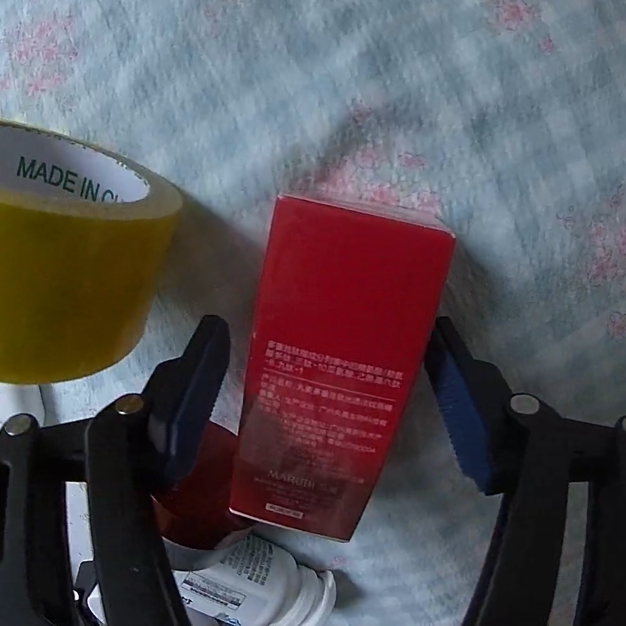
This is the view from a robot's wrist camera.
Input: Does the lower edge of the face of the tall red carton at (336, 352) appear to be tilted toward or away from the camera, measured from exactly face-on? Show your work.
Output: Normal (right, down, forward): [-0.12, 0.30, -0.95]
Result: away
